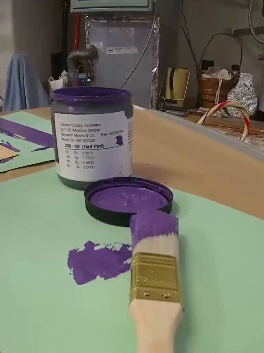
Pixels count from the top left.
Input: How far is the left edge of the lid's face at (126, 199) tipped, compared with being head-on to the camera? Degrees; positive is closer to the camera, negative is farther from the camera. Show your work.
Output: Normal (right, down, forward): (-0.01, -0.93, -0.37)
Result: -2
